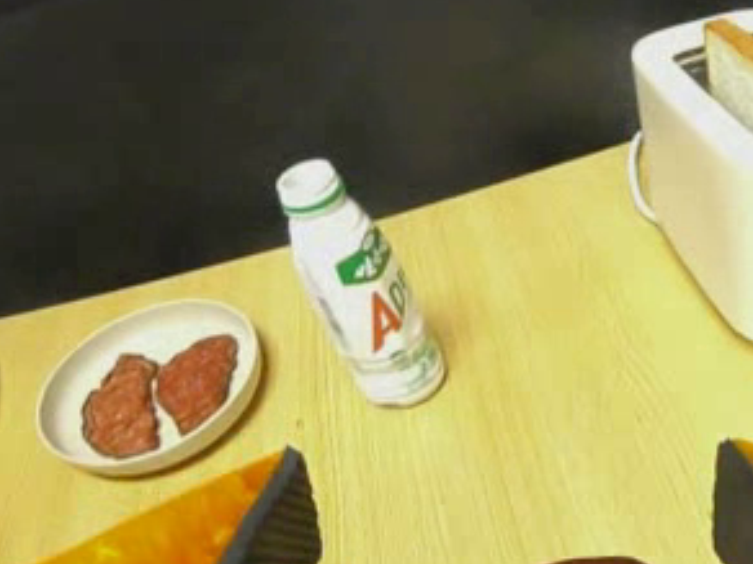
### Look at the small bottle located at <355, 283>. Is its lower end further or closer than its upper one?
further

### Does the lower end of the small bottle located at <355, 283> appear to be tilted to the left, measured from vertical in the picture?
no

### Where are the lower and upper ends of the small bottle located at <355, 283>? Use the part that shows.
<418, 401> and <296, 163>

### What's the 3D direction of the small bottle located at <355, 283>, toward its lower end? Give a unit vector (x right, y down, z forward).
(0.35, 0.81, 0.48)

